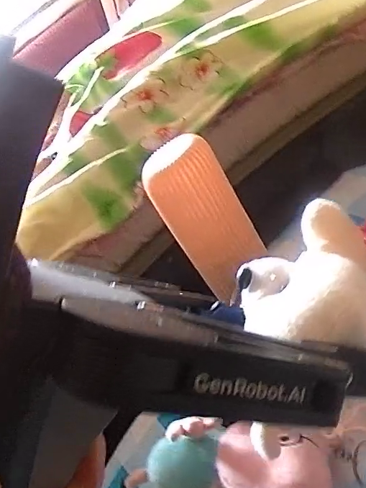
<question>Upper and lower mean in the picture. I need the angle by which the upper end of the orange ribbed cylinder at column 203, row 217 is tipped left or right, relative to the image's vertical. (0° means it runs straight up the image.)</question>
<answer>left by 30 deg</answer>
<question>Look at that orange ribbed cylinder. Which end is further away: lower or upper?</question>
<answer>the lower end</answer>
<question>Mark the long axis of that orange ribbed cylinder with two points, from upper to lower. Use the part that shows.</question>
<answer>column 163, row 145 and column 247, row 287</answer>
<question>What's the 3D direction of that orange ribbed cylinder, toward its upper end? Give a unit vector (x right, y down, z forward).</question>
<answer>[-0.54, -0.73, -0.42]</answer>
